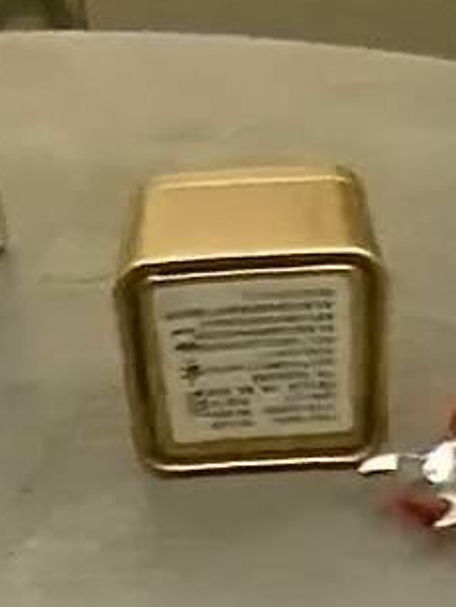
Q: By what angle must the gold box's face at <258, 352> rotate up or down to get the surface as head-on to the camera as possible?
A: Turn it 26 degrees up.
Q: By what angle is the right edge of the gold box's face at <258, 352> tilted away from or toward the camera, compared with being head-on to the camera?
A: 2 degrees away from the camera.
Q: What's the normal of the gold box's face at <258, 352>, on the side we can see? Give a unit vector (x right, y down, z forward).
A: [0.01, 0.40, -0.91]
